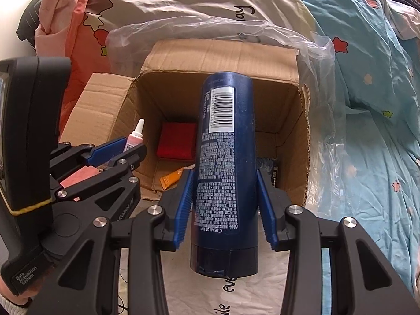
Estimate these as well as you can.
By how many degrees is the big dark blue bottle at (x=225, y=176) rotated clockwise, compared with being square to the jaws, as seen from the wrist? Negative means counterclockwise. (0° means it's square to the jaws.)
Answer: 0
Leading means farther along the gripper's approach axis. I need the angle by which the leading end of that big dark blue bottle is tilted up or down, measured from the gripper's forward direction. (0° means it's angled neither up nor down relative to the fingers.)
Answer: Up by 52°
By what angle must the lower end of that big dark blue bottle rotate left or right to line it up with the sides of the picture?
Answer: 0°
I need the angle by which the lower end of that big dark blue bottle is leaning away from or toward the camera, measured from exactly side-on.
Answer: Toward by 11°
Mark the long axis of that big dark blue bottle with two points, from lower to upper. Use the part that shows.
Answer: (x=225, y=279) and (x=225, y=72)
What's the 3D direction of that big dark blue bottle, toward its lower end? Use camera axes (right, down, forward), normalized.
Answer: (-0.02, 0.97, -0.24)
